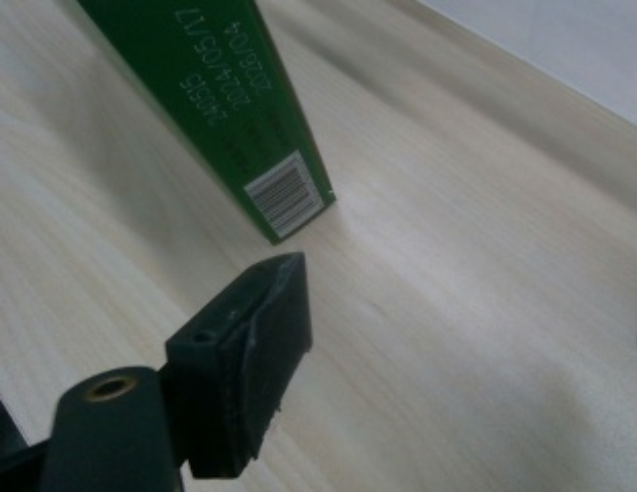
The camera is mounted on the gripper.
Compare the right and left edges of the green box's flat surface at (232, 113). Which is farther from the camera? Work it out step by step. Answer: Normal (right, down, forward): [0.59, 0.62, -0.52]
Result: Right.
